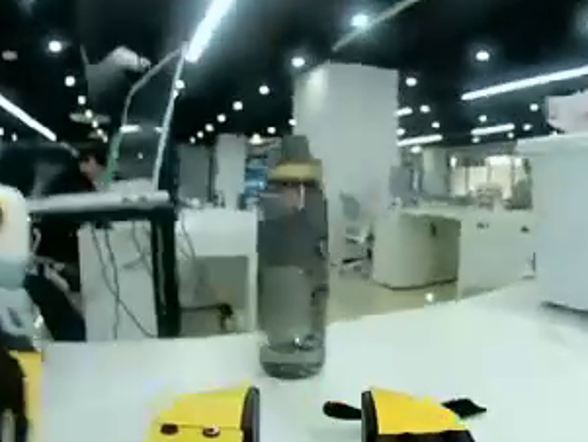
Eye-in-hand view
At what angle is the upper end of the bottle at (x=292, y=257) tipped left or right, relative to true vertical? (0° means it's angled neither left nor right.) 0 degrees
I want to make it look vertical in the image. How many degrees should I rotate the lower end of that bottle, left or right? 0 degrees
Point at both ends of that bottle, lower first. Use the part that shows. (x=293, y=378) and (x=292, y=135)
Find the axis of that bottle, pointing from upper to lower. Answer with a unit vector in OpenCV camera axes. x=0.00, y=1.00, z=0.02
